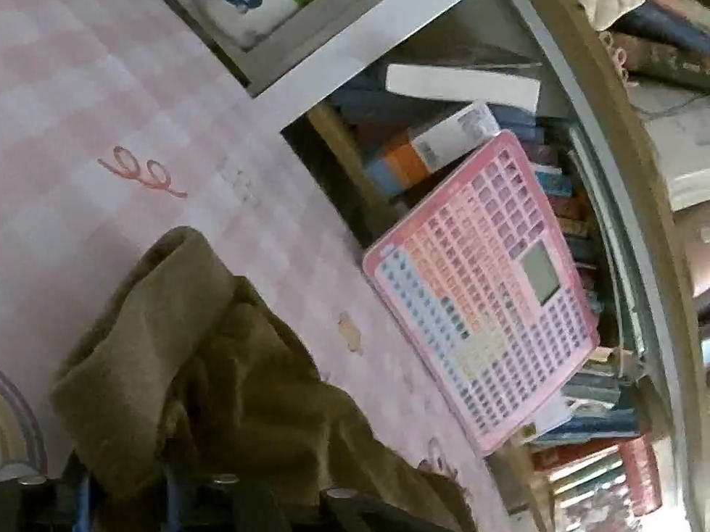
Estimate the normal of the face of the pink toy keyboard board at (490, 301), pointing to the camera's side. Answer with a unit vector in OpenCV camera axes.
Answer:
x=0.37, y=0.25, z=-0.89
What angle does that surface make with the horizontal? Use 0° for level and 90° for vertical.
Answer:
63°
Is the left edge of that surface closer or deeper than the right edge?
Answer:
Closer
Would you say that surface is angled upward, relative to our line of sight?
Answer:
No
